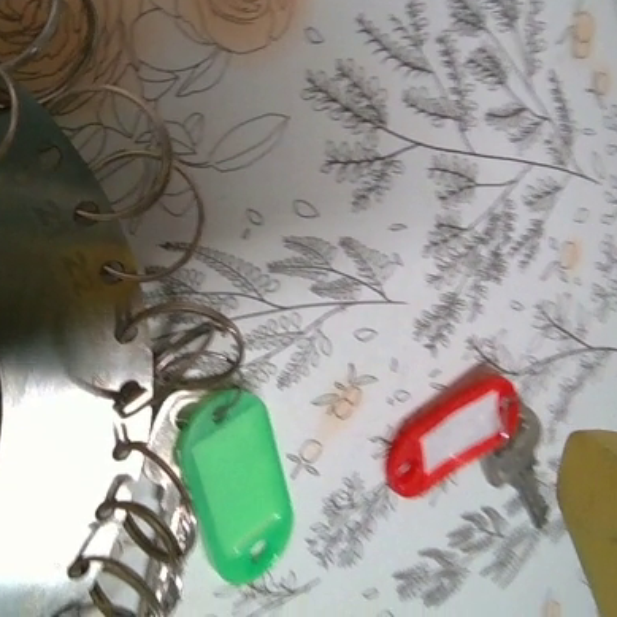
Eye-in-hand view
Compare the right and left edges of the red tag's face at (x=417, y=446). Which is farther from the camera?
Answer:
The right edge.
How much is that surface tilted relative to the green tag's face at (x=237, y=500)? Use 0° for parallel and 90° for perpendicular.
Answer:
2°.
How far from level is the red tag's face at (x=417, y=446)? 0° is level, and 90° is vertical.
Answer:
3°.
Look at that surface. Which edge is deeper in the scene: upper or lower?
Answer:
The lower edge.
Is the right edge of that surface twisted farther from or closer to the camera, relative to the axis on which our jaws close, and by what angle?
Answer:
32° farther from the camera.
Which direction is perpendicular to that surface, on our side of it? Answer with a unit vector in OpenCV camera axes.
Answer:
[0.60, 0.27, -0.76]
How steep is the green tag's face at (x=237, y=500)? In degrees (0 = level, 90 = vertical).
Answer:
3°.
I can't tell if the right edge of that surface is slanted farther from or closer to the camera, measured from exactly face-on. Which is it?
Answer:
Farther from the camera.
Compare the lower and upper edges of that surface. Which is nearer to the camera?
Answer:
The upper edge.
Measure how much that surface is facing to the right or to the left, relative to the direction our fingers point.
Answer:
35° to the right.
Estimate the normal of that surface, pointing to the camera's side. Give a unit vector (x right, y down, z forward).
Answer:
[0.62, 0.26, -0.74]
